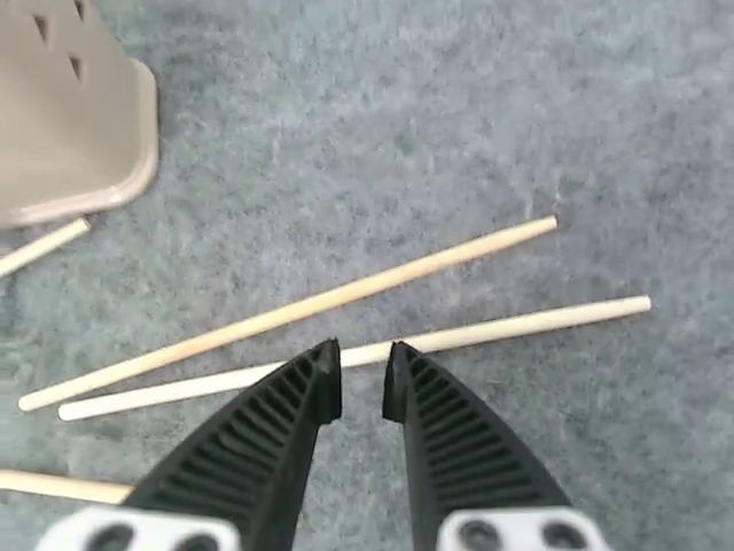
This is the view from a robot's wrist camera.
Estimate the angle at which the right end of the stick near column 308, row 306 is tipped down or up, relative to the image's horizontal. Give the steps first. Ends: right column 555, row 220; left column 19, row 407
Result: Up by 19 degrees.
